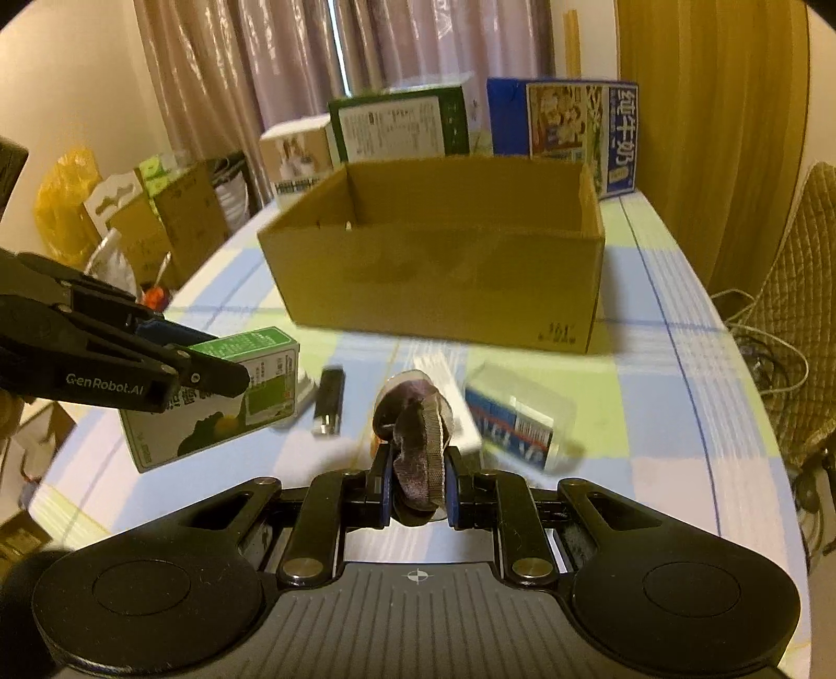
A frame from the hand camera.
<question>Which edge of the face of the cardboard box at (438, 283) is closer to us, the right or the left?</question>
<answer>the right edge</answer>
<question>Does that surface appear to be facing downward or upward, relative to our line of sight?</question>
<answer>downward</answer>
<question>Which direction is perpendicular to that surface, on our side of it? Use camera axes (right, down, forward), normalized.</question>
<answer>x=-0.29, y=0.68, z=-0.68</answer>
